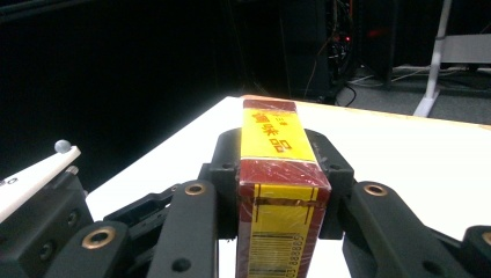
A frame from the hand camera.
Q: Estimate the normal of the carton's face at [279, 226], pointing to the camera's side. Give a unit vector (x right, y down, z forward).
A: [0.01, 0.46, -0.89]
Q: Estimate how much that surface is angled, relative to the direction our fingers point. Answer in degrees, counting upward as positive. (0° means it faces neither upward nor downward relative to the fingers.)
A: -9
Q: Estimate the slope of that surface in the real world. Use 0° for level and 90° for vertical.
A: 84°
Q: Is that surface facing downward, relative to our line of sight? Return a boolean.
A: true
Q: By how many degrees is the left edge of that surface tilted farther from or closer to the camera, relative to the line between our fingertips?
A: 0°
